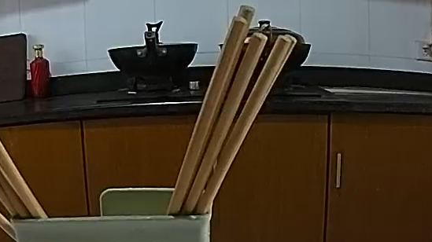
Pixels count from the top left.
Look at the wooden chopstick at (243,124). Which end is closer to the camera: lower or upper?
The upper end.

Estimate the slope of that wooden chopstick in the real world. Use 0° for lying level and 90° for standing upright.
61°.

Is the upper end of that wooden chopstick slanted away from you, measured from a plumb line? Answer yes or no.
No.

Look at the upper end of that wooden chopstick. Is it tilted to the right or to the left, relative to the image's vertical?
To the right.

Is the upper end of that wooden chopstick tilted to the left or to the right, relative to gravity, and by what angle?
25° to the right.

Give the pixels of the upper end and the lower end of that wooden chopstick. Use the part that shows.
(289,35) and (198,213)

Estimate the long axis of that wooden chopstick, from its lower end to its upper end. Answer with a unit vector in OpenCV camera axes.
(0.39, -0.83, -0.39)

